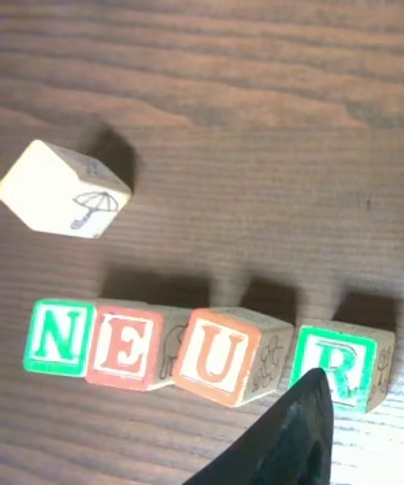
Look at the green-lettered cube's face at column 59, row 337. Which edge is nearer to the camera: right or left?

right

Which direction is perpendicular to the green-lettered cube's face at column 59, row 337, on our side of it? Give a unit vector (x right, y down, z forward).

x=-0.57, y=-0.14, z=-0.81

